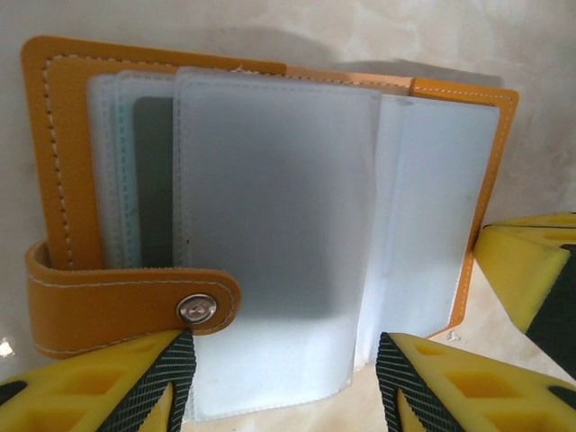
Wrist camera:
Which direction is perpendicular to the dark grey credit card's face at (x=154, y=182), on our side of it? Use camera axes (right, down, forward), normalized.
x=0.35, y=0.29, z=-0.89
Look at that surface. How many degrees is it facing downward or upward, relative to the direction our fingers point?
8° up
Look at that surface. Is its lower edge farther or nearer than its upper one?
farther
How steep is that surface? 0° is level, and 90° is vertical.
8°
